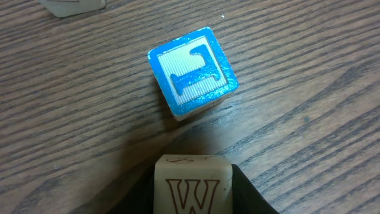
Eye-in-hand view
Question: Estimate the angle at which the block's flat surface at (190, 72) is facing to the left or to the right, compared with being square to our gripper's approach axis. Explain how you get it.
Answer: Normal (right, down, forward): x=0.03, y=-0.12, z=-0.99
Fingers: x=0.01, y=-0.44, z=0.90
Result: 2 degrees right

